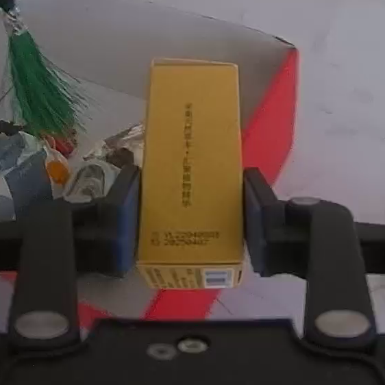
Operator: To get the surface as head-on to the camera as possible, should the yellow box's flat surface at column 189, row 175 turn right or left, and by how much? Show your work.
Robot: Normal (right, down, forward): (-0.03, -0.44, -0.90)
Result: Turn it right by 2°
